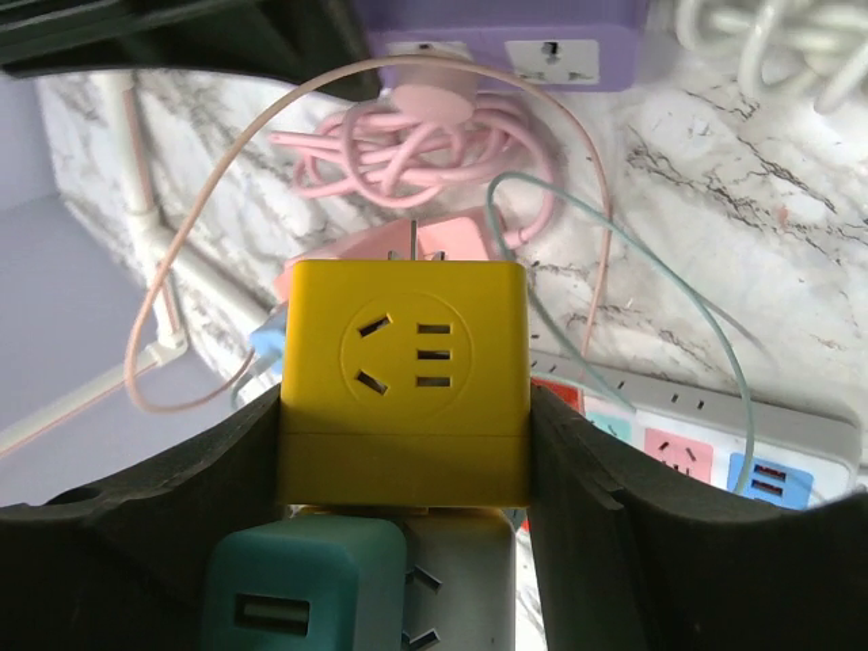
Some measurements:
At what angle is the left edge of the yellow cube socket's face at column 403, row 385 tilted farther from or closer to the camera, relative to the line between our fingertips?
0 degrees
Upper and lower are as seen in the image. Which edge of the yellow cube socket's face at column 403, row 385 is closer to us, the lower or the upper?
the lower edge
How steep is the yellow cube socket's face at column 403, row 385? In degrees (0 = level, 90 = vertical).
61 degrees
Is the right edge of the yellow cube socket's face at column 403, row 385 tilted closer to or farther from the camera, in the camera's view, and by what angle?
4 degrees closer to the camera
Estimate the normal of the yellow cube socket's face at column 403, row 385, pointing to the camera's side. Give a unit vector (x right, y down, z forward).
(-0.01, -0.28, -0.96)
